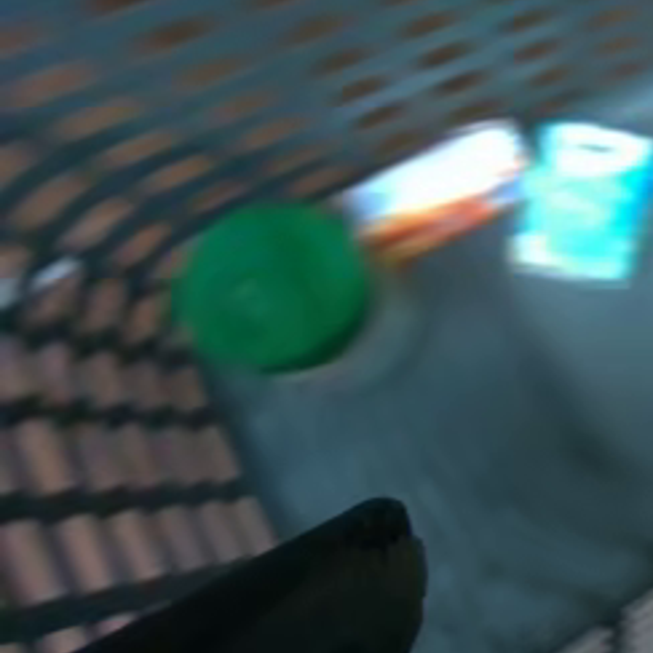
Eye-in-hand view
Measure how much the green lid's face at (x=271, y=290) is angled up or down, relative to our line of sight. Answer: Up by 12 degrees
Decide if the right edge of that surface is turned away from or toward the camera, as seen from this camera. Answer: Toward the camera
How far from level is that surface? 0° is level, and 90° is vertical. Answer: 4 degrees
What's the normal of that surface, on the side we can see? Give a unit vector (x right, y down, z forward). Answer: (-0.28, -0.17, -0.95)
